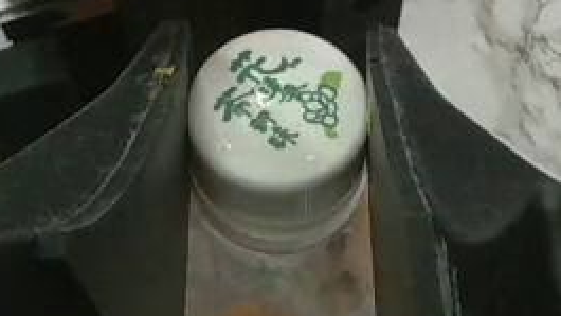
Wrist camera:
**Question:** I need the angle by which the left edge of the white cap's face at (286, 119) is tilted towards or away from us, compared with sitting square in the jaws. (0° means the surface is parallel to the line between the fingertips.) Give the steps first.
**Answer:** Normal (right, down, forward): x=0.00, y=-0.41, z=-0.91
Line between the fingertips: x=1.00, y=0.00, z=-0.05
Result: 3° towards us

